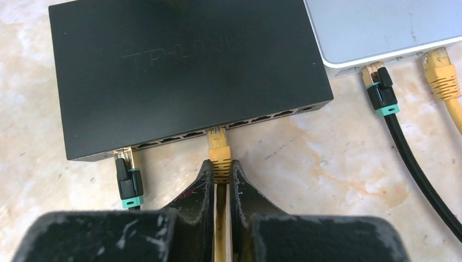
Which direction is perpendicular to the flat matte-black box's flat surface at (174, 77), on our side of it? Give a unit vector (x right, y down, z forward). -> [-0.01, -0.14, -0.99]
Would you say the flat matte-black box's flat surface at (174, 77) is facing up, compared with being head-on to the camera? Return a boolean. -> true
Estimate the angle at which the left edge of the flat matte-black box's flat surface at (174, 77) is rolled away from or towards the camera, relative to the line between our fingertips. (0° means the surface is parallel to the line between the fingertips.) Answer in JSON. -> {"direction": "away", "degrees": 1}
